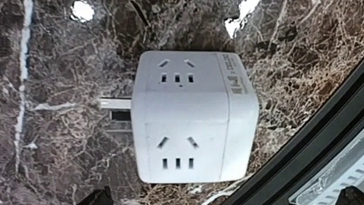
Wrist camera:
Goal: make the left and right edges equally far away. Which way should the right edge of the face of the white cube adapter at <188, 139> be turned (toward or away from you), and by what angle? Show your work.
Normal (right, down, forward): [0.05, 0.56, -0.83]
Result: Turn it toward me by 5 degrees.
